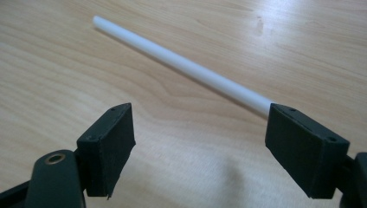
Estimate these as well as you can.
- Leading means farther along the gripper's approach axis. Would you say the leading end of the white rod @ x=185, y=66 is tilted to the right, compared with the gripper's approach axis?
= Nope
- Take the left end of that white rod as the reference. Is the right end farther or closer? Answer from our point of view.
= Closer
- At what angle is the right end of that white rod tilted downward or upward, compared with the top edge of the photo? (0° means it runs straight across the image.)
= 27 degrees down
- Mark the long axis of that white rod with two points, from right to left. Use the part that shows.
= x=271, y=111 and x=92, y=19
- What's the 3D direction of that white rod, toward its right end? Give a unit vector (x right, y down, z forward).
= (0.84, 0.48, -0.26)
